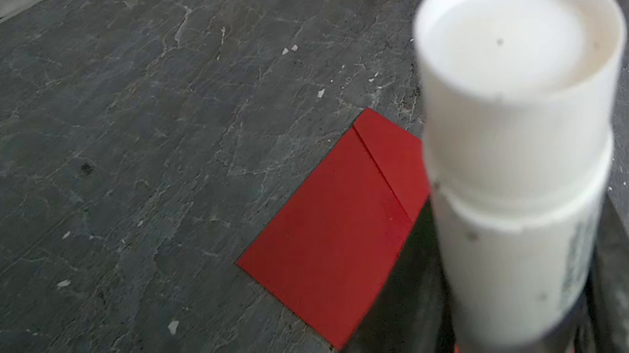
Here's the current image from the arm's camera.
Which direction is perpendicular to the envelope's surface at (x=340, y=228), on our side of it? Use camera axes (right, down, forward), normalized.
x=-0.26, y=-0.39, z=-0.88
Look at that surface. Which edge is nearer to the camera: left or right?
right
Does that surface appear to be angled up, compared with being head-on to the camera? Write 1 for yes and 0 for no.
1
